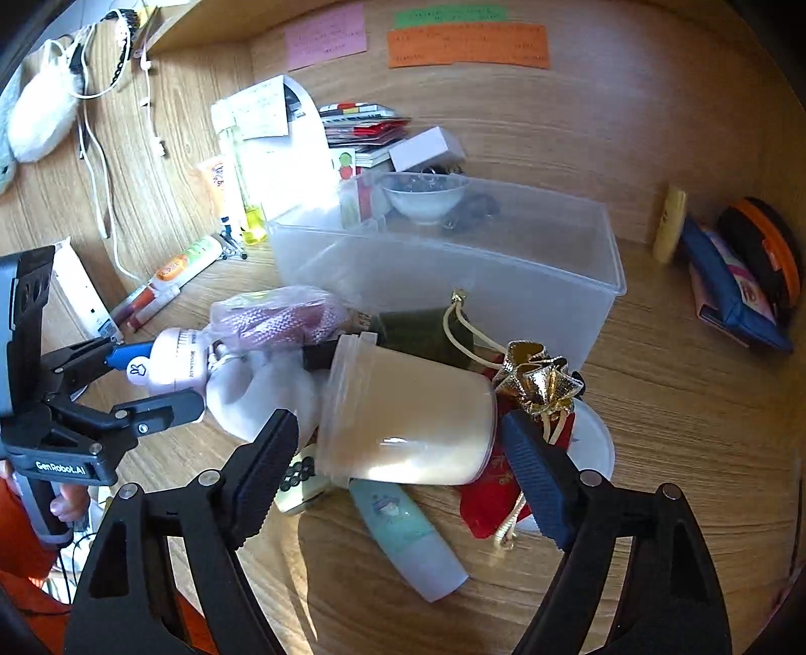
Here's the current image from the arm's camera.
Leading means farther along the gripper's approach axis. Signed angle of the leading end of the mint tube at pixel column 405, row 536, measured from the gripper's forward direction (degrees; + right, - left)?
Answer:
-34
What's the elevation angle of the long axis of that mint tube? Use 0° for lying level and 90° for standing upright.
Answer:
0 degrees
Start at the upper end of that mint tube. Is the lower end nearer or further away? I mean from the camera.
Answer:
nearer
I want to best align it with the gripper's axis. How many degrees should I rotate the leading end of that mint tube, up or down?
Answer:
turn it down by 24 degrees
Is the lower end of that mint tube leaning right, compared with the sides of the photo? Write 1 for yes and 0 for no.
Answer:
1
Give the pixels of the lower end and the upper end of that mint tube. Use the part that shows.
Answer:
column 449, row 594 and column 363, row 474
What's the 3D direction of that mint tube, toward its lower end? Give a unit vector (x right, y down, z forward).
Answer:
[0.54, 0.52, -0.66]
